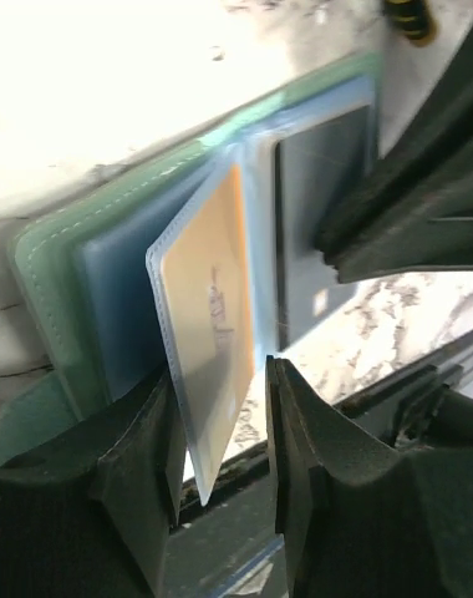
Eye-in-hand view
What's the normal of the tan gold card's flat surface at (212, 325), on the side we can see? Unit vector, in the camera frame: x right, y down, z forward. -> [0.95, 0.09, -0.30]
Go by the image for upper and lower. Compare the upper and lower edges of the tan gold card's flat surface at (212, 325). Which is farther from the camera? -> lower
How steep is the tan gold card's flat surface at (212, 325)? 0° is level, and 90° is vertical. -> 24°
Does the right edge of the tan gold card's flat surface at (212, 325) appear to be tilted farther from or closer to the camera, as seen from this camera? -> farther
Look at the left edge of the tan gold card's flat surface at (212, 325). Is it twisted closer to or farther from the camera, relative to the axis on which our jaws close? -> closer
